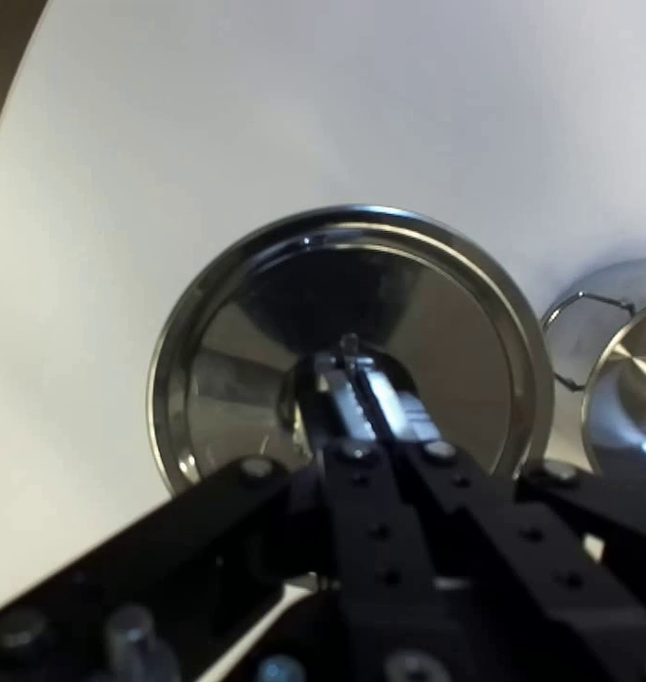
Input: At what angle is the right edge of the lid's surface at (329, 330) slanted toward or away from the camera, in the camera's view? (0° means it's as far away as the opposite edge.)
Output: 6 degrees away.
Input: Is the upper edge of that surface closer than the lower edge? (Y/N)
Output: Y
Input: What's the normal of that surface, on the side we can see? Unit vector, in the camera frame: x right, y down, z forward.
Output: (0.09, 0.20, -0.98)
